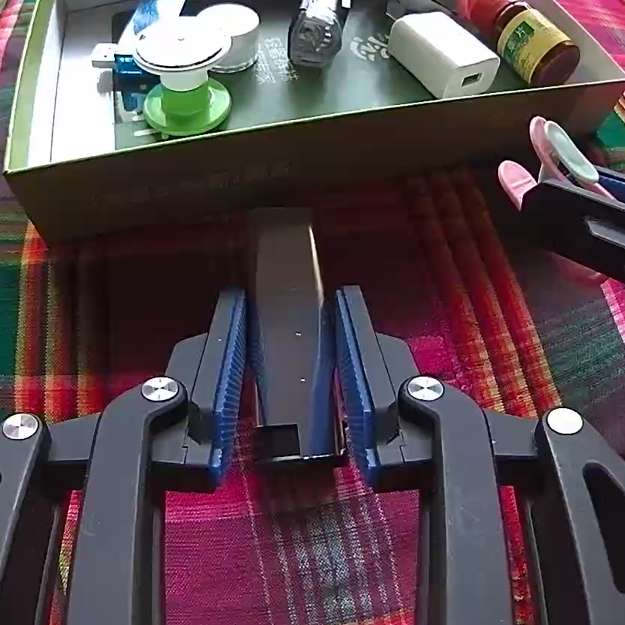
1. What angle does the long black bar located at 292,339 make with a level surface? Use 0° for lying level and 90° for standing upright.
6°
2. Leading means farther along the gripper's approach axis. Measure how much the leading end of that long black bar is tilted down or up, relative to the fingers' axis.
Up by 31°
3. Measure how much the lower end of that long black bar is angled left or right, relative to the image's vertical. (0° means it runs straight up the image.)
Right by 6°
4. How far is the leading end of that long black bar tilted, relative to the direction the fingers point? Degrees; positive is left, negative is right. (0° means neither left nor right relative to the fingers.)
5
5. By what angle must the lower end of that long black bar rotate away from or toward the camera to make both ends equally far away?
Turn it away from the camera by 26°
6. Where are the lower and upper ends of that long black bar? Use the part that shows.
306,468 and 279,207
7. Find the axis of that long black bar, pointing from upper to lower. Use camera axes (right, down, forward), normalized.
(0.12, 0.89, -0.45)
